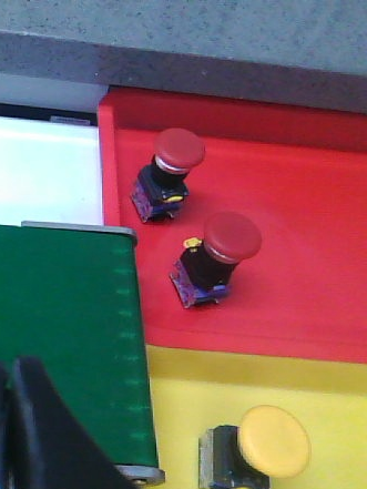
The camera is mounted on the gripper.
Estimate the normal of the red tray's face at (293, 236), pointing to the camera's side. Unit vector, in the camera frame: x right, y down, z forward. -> (0.33, -0.56, -0.76)
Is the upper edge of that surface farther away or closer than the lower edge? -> Farther away
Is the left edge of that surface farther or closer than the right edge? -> Closer
